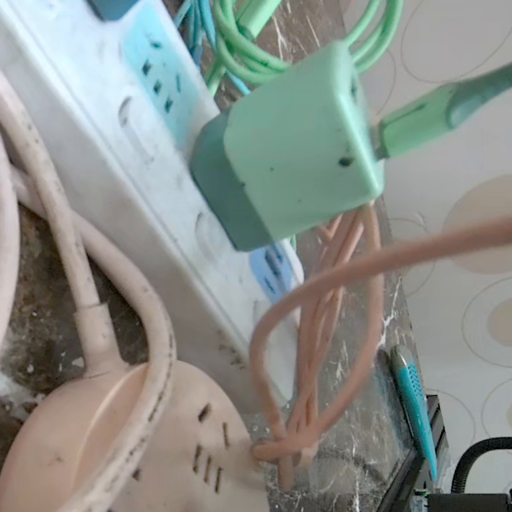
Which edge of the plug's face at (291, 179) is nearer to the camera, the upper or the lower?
Upper.

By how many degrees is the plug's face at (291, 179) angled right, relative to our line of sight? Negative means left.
-1

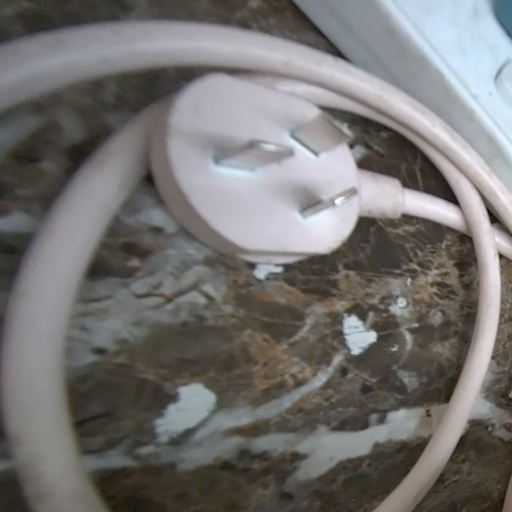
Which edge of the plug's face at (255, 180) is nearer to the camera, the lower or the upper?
Lower.

